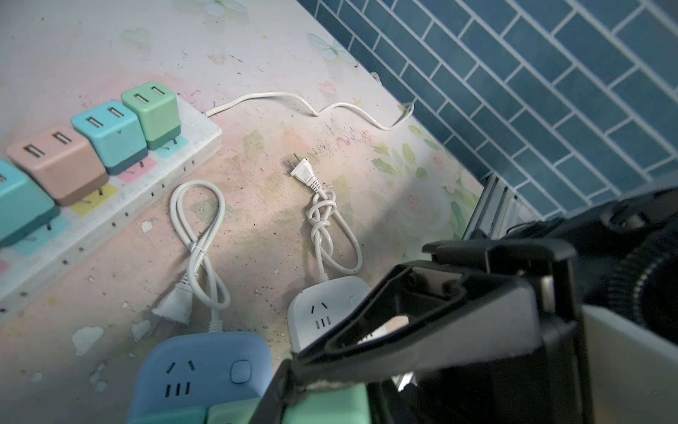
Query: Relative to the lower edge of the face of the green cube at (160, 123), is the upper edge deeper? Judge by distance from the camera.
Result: No
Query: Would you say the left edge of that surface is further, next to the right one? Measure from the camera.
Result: No
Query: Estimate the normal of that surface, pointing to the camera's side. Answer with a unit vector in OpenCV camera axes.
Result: [0.83, 0.55, 0.05]
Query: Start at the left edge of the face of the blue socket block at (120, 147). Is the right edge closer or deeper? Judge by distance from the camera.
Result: Deeper
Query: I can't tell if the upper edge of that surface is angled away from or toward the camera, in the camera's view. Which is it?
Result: Toward
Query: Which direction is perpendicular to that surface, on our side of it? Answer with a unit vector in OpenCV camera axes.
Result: [0.83, 0.55, 0.04]
